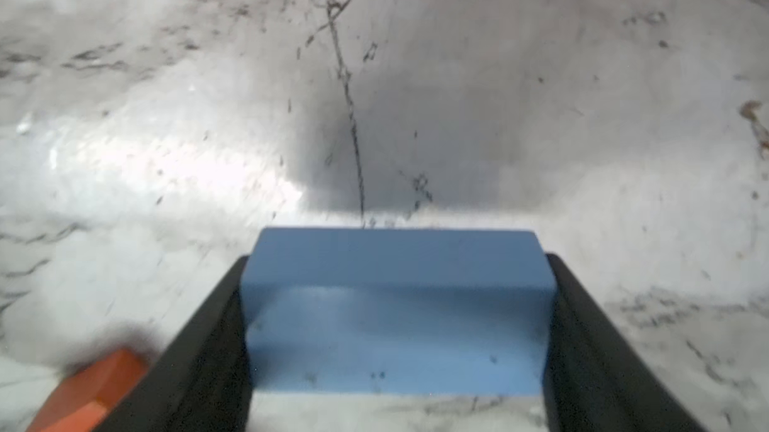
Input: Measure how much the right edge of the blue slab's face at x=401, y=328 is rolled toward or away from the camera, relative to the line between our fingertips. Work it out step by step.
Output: Normal (right, down, forward): x=-0.02, y=0.63, z=-0.78
Line between the fingertips: x=1.00, y=0.00, z=-0.03
Result: Away by 1°.
